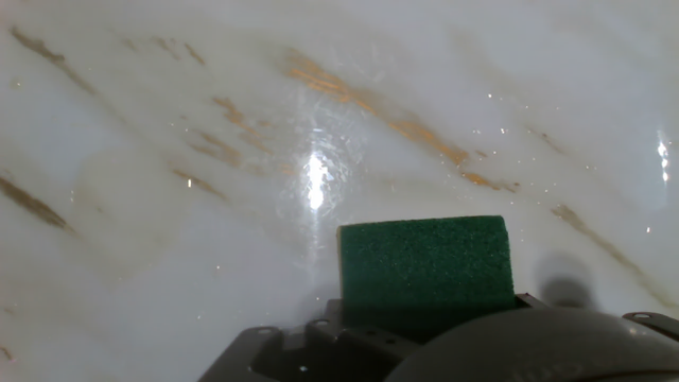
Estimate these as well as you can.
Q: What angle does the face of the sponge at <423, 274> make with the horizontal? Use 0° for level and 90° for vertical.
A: 8°
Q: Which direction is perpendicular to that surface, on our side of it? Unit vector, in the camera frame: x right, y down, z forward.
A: (-0.02, -0.25, -0.97)
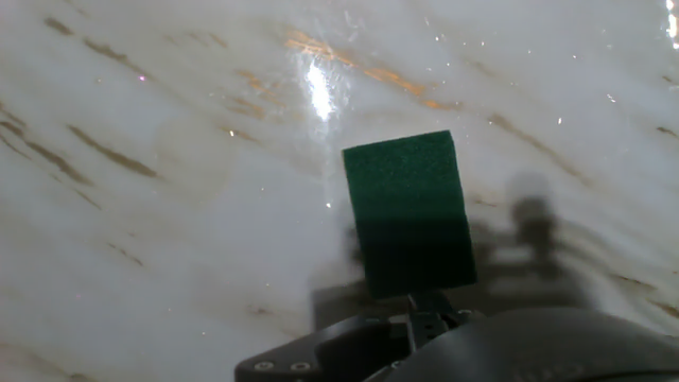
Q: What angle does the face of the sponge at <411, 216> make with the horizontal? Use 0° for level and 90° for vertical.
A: 1°
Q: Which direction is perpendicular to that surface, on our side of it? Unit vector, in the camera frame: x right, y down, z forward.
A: (-0.04, 0.08, -1.00)
